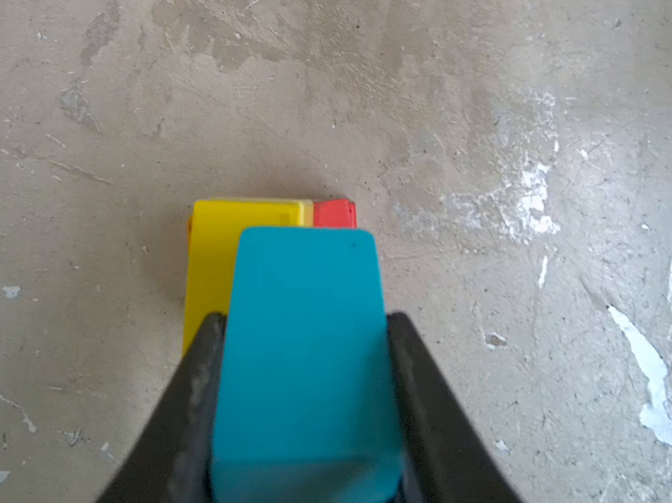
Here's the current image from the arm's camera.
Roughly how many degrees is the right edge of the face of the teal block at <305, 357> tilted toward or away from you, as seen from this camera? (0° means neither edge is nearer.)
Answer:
4° away
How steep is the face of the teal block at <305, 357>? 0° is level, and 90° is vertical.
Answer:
41°
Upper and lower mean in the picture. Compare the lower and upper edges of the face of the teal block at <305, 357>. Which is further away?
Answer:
upper
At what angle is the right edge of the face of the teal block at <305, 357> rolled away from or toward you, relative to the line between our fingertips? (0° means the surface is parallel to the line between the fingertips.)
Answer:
3° away
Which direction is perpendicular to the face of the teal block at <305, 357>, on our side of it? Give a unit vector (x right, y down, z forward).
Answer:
x=0.11, y=-0.57, z=-0.82
